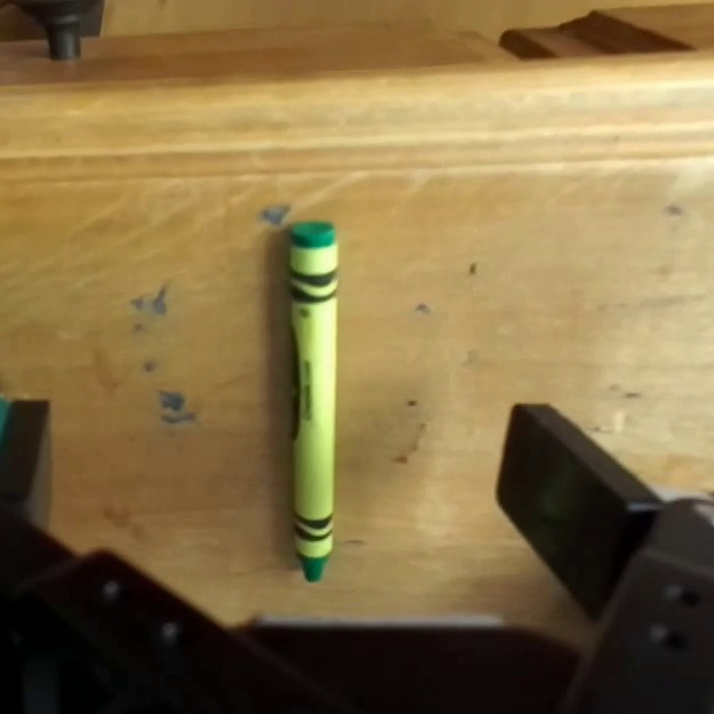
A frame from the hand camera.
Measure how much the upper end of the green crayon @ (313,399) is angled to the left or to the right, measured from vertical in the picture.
0°
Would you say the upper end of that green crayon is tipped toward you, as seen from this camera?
yes
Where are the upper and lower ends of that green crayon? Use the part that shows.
(314,220) and (312,582)
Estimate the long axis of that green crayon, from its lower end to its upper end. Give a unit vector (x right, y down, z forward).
x=0.03, y=-0.87, z=-0.49
